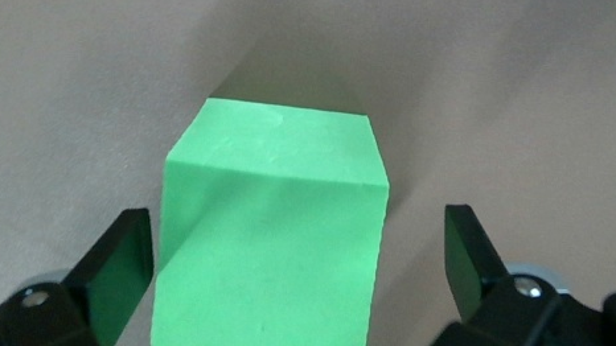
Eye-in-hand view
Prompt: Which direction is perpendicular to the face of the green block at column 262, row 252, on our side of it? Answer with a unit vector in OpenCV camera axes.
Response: (0.00, 0.42, -0.91)

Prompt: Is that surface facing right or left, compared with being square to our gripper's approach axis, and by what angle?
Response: Right by 2 deg

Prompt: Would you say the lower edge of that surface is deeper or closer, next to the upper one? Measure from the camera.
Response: Deeper

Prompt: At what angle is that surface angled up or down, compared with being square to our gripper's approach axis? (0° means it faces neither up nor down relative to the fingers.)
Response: Down by 3 deg

